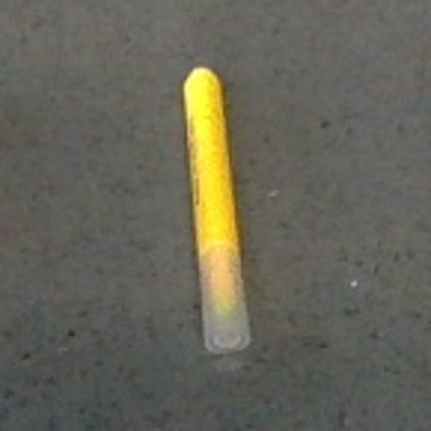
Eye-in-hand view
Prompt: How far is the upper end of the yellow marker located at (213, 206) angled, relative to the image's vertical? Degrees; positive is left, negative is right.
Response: 5

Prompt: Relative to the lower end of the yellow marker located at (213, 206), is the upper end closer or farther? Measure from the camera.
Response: farther

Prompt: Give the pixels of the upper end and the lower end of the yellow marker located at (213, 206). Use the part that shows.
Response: (200, 69) and (227, 352)

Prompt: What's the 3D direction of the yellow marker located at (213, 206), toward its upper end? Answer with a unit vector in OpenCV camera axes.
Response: (-0.08, -0.76, 0.64)

